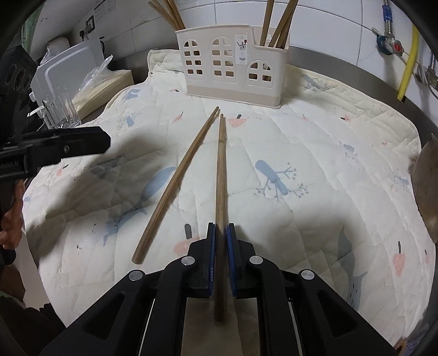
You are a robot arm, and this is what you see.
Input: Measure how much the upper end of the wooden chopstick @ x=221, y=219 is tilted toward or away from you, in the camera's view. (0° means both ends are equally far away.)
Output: Away from me by 40 degrees.
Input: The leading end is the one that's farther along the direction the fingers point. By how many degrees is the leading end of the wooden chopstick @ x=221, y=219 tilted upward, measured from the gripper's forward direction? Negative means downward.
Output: 38
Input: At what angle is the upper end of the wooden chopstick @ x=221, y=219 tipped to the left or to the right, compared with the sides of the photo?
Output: To the right by 1 degree.
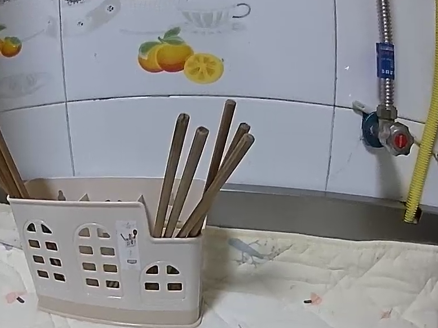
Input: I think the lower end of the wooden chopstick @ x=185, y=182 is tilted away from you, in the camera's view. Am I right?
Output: Yes.
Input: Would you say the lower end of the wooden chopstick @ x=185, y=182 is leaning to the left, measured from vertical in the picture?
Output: Yes.
